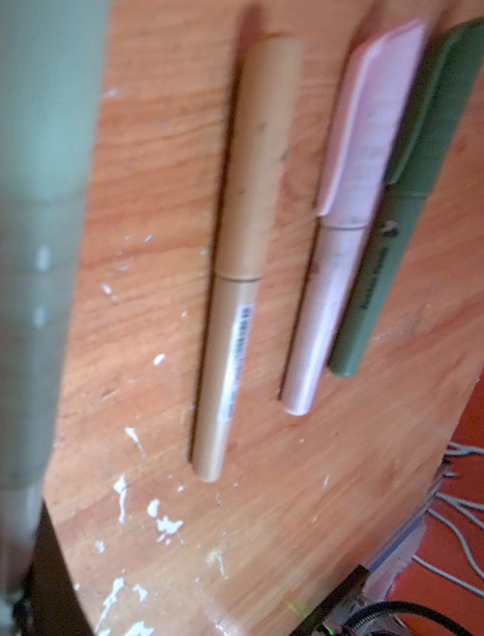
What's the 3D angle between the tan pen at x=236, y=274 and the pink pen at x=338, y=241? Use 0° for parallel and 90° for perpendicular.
2 degrees
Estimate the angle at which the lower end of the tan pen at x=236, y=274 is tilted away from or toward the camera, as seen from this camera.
away from the camera by 24 degrees
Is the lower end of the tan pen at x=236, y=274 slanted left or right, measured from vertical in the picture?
left
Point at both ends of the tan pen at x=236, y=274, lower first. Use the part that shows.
x=202, y=479 and x=276, y=35
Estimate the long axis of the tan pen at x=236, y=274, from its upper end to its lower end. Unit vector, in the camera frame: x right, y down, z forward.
[-0.15, 0.90, 0.42]
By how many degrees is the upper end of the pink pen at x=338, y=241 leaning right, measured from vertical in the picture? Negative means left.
14
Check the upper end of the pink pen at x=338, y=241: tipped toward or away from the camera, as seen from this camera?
toward the camera
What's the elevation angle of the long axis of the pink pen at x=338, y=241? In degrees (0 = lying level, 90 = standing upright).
1 degree
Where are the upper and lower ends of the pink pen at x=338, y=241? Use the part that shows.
x=391, y=24 and x=295, y=415
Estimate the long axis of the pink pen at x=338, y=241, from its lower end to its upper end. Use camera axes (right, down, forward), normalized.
[0.13, -0.89, -0.44]
